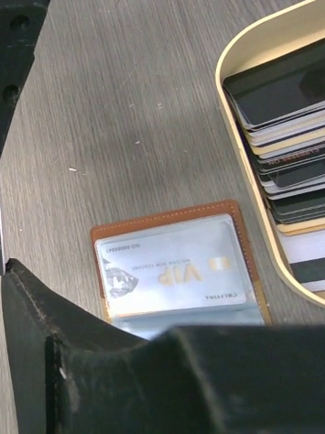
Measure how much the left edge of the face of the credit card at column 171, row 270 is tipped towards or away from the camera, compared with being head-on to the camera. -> Away from the camera by 5°.
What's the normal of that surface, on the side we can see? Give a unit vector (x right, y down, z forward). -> [-0.11, -0.20, -0.97]
